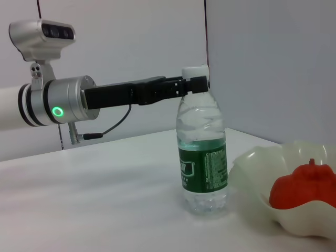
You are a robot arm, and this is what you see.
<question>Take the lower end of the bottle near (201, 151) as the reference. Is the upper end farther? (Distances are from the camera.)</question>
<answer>no</answer>
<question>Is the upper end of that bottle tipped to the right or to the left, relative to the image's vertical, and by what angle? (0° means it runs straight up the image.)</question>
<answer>left by 5 degrees</answer>
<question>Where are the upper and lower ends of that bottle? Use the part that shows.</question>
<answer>(196, 92) and (207, 213)</answer>
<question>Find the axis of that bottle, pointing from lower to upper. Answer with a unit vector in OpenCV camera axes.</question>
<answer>(-0.10, -0.99, -0.11)</answer>
